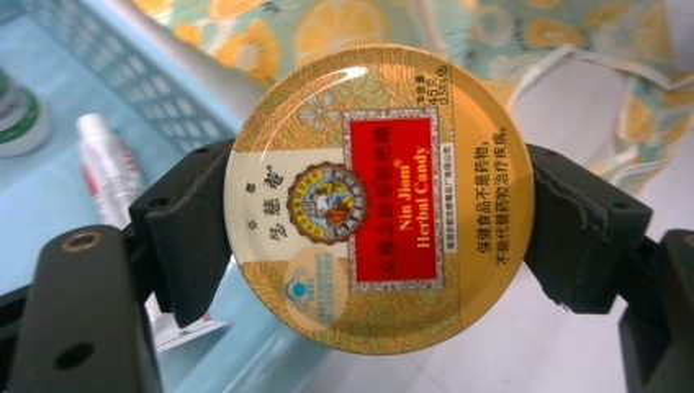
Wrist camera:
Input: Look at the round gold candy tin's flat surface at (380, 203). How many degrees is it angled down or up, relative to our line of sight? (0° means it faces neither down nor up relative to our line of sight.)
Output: Down by 2 degrees
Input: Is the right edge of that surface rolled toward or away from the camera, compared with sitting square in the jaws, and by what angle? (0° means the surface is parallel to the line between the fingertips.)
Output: 0 degrees
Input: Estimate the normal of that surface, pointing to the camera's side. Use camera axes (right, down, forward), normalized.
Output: x=0.00, y=0.01, z=-1.00
